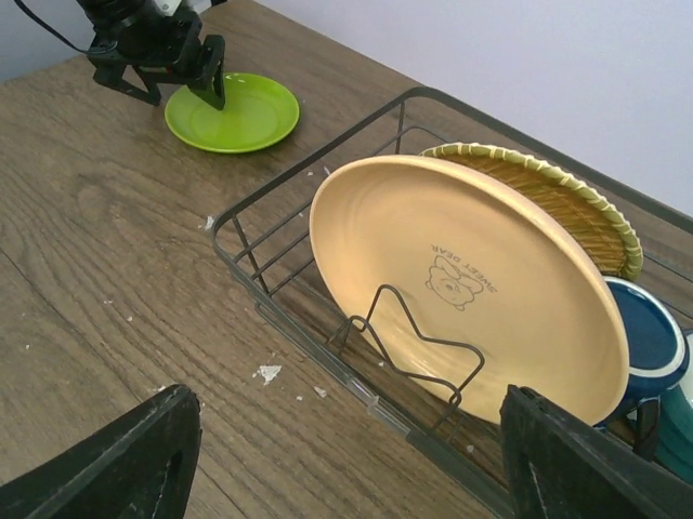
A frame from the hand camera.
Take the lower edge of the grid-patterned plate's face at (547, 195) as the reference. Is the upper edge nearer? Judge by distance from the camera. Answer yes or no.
Yes.
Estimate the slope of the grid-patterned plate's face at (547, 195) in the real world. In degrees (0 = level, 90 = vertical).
67°.
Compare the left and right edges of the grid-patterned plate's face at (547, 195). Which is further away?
Left.
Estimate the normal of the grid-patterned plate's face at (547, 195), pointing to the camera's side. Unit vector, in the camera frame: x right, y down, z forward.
[-0.51, 0.84, -0.19]
